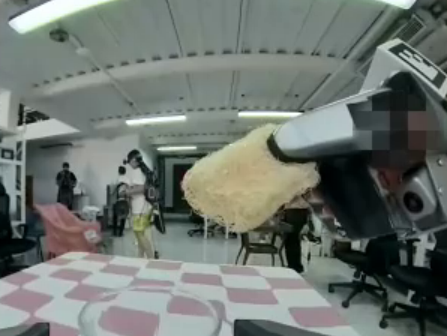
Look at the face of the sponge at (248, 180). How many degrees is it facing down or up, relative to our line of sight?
up by 21 deg
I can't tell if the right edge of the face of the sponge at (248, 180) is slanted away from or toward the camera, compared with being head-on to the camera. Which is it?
away
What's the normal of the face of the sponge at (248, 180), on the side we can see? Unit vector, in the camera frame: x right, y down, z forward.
x=0.34, y=-0.37, z=-0.86
